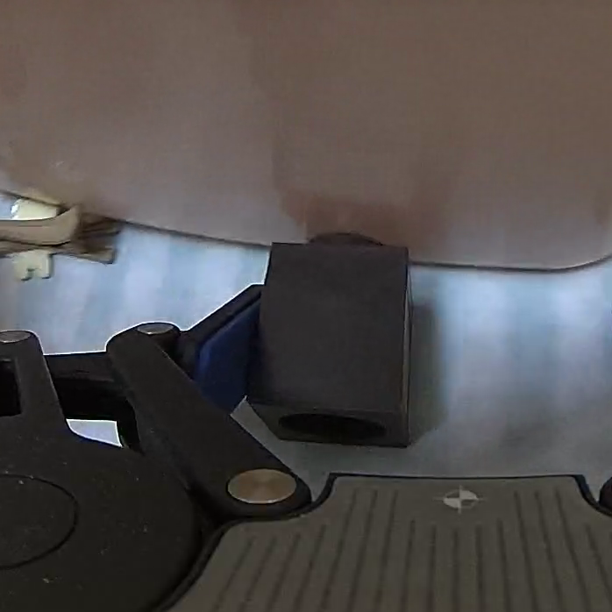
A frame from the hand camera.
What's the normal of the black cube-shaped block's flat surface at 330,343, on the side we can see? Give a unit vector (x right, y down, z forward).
(-0.19, -0.31, -0.93)
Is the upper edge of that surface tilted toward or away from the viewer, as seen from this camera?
away
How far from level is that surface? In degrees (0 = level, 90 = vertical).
3°
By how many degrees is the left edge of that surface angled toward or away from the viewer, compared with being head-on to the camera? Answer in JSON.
{"direction": "away", "degrees": 10}
